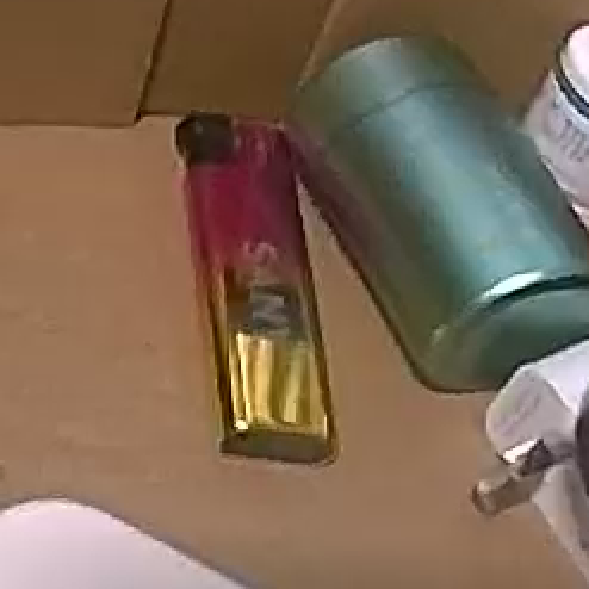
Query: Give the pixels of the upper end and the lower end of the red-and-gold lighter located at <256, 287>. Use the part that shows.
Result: <228, 114> and <279, 462>
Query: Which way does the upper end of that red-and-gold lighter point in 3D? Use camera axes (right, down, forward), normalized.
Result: [-0.09, -0.81, 0.58]
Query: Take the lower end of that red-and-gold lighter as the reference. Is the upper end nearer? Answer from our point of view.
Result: No
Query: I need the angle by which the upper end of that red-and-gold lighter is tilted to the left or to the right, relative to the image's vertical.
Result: Left by 8 degrees
